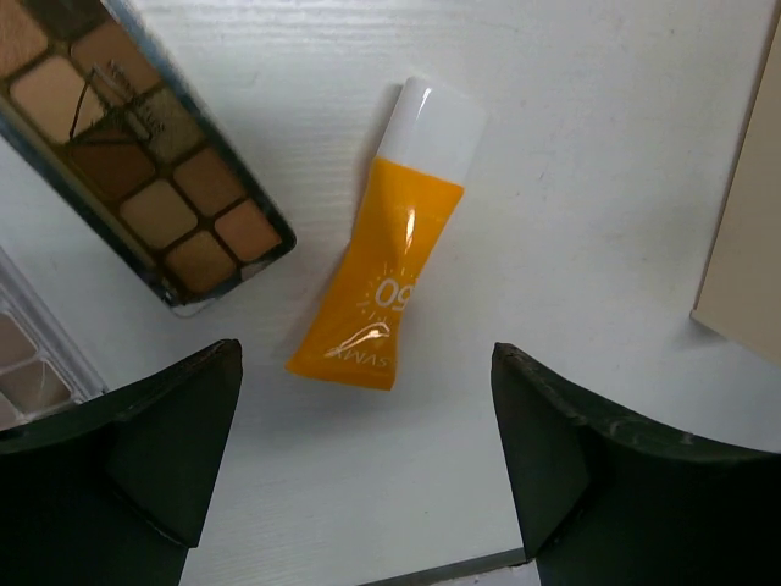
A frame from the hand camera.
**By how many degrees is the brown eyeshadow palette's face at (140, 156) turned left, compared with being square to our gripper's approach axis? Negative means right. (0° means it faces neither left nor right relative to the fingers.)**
-16

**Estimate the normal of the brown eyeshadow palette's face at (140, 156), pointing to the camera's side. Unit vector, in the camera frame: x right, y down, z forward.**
(0.26, 0.41, -0.88)

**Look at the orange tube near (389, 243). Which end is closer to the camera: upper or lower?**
Upper

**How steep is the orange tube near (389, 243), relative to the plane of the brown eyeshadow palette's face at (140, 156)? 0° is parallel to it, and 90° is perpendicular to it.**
3°

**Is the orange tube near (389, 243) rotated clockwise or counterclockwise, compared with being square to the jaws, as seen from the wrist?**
Clockwise

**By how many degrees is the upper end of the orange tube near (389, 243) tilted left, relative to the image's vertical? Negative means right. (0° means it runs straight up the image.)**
-22

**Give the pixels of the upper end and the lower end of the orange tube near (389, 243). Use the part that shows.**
(450, 90) and (332, 387)

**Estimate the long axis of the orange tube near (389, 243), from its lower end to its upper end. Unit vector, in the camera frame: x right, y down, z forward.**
(0.37, -0.90, -0.25)

